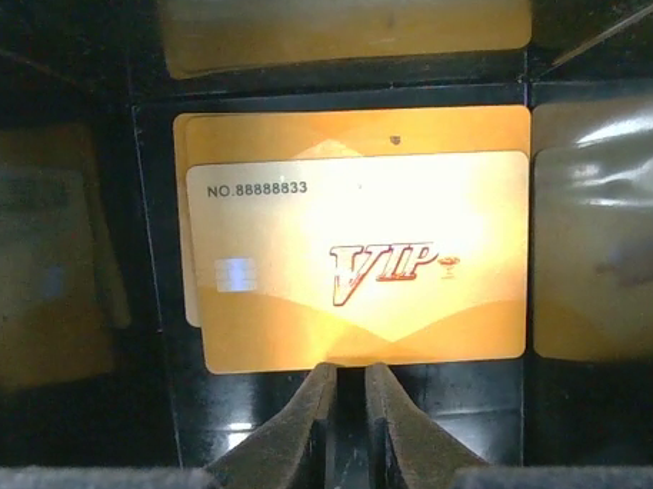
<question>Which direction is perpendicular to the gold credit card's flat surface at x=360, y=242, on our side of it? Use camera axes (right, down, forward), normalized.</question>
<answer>[-0.01, 0.09, -1.00]</answer>
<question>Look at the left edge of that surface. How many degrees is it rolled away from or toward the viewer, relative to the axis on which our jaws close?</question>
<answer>3 deg toward the viewer.</answer>
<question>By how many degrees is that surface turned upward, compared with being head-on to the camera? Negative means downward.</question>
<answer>-5</answer>
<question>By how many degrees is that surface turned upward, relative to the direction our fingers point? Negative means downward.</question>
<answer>39</answer>
